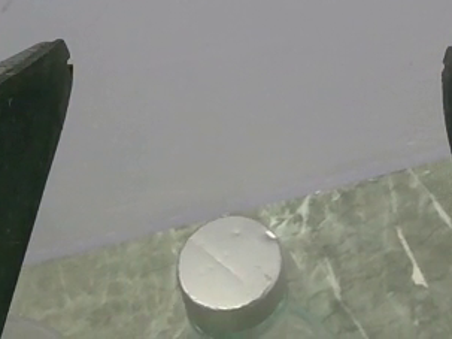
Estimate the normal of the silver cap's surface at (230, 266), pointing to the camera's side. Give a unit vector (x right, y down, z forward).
[-0.12, -0.64, -0.76]
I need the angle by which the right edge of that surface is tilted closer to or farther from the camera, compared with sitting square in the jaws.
Closer by 4°
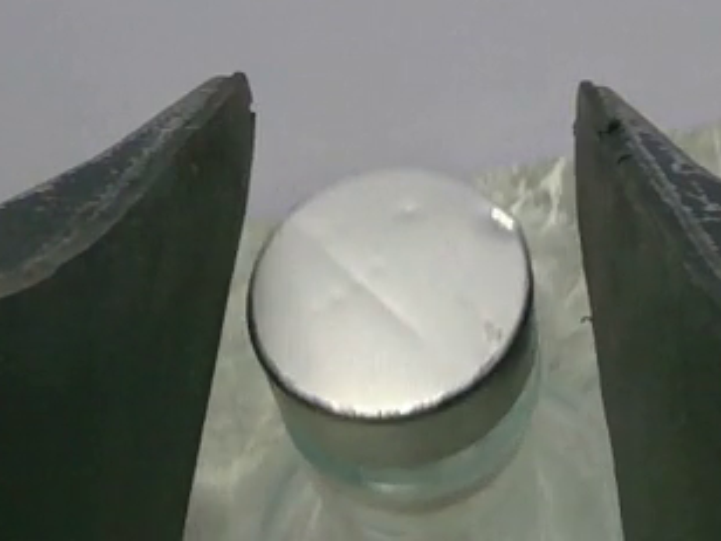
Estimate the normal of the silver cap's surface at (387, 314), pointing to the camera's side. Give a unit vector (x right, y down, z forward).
[-0.14, -0.53, -0.84]
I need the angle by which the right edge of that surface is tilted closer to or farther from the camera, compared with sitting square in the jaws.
Closer by 4°
